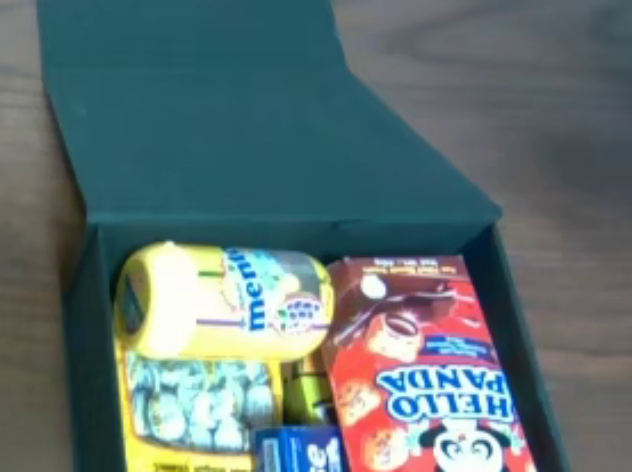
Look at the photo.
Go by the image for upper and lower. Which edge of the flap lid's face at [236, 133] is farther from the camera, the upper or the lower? Upper
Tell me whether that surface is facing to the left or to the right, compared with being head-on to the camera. Right
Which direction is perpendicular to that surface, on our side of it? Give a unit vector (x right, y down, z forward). [0.29, -0.84, -0.46]
